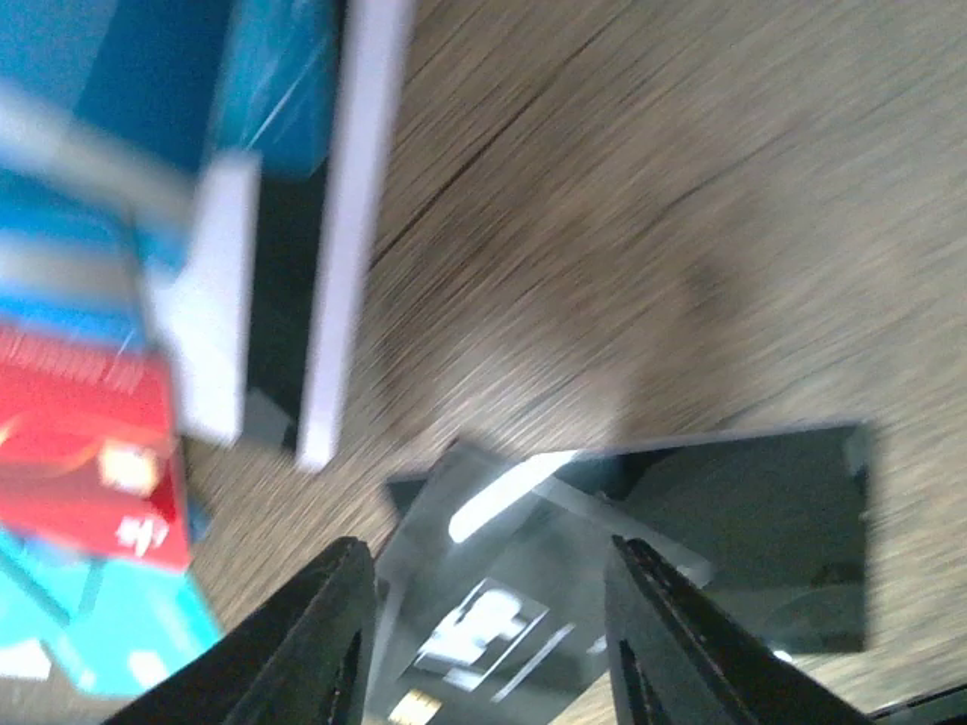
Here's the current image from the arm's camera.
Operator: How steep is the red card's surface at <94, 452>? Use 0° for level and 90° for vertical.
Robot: 1 degree
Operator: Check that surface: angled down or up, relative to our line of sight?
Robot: down
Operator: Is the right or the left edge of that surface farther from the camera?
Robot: the left edge
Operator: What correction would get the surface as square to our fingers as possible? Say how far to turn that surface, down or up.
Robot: turn it up by 3 degrees
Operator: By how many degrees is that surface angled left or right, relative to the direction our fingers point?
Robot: left by 8 degrees
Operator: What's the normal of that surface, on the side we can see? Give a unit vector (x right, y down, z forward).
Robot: [-0.15, 0.46, -0.88]
